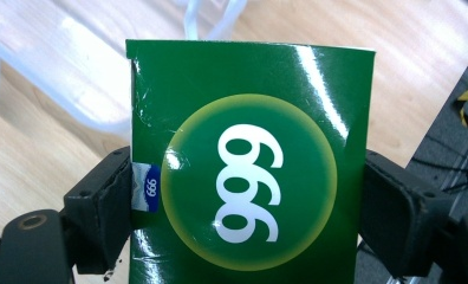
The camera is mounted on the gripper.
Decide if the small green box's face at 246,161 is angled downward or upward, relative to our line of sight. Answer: downward
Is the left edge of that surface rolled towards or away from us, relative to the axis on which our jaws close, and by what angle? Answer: 2° away from us
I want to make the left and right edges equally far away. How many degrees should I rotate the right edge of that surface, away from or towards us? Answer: turn it 5° towards us
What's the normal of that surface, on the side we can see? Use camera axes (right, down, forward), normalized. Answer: x=0.05, y=0.10, z=-0.99
